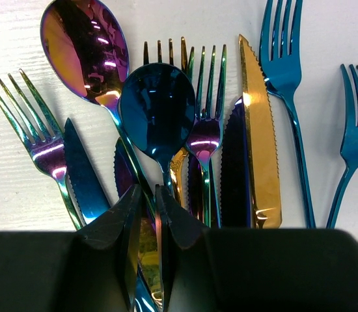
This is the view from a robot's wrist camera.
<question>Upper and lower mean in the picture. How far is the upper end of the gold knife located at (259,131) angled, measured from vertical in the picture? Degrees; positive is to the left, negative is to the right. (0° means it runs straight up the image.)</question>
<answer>7</answer>
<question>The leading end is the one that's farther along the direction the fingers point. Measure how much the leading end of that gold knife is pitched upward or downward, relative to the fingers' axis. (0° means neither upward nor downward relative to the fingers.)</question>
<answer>52 degrees up</answer>
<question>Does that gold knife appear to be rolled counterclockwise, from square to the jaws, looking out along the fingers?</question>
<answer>yes</answer>
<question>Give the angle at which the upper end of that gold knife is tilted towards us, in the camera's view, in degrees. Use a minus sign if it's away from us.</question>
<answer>11</answer>
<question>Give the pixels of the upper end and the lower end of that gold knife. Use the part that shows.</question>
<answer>(247,32) and (270,227)</answer>
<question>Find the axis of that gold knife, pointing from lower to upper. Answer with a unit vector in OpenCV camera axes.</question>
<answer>[-0.17, -0.96, -0.21]</answer>
